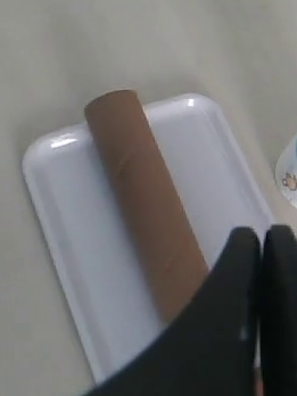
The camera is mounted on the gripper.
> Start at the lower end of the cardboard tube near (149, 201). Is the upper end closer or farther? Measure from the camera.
Farther
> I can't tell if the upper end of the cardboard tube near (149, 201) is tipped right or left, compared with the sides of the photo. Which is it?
Left
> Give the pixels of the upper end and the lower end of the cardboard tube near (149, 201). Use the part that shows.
(106, 93) and (191, 312)
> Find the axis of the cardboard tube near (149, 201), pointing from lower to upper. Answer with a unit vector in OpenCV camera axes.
(-0.36, -0.91, 0.22)
